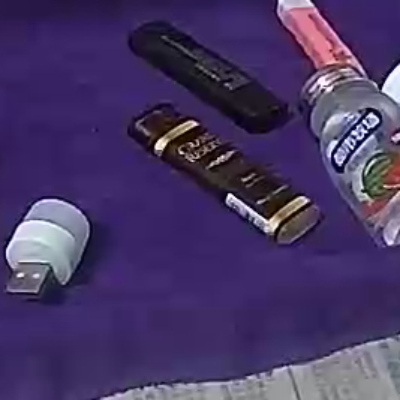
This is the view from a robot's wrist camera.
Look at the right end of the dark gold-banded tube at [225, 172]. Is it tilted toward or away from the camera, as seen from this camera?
toward
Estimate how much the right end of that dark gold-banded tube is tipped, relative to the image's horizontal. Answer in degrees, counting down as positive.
35
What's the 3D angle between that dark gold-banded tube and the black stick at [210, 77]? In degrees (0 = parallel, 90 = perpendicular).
2°
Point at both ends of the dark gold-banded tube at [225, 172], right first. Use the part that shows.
[311, 234] and [137, 111]
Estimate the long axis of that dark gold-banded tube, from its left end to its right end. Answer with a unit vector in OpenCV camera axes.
x=0.73, y=0.53, z=-0.43
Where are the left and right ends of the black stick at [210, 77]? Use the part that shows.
[134, 28] and [285, 128]
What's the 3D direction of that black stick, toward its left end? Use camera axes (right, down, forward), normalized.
x=-0.70, y=-0.55, z=0.46
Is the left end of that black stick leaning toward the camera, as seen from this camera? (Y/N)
N
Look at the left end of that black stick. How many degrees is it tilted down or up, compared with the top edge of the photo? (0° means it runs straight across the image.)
33° up
